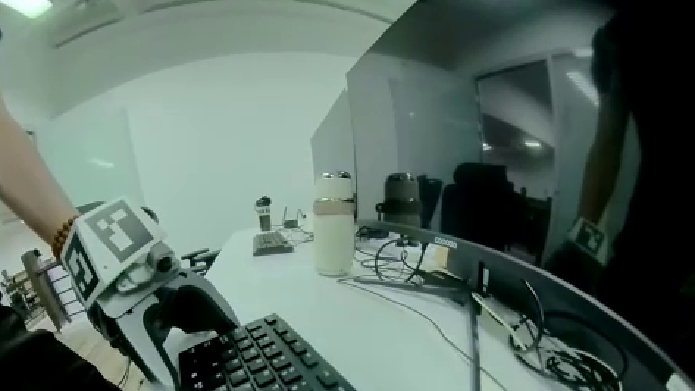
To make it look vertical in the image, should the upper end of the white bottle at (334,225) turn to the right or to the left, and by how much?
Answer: Turn it left by 1°.
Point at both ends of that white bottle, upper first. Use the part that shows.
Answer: (334,172) and (332,275)
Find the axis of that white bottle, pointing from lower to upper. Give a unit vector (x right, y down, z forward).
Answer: (0.03, -1.00, 0.02)
